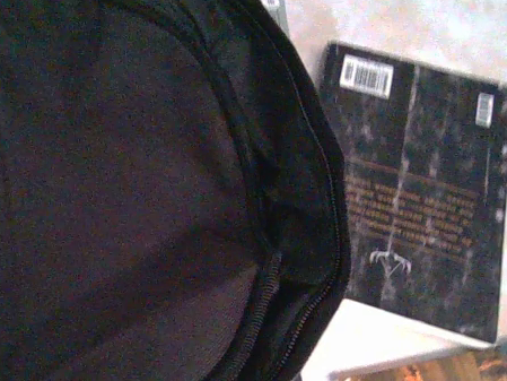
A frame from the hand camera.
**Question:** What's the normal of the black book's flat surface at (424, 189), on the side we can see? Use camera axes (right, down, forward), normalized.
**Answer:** (0.24, -0.42, -0.87)

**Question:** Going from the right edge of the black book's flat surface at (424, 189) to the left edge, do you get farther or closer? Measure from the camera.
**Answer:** closer

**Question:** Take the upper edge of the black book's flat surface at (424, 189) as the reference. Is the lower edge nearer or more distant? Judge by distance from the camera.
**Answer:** nearer

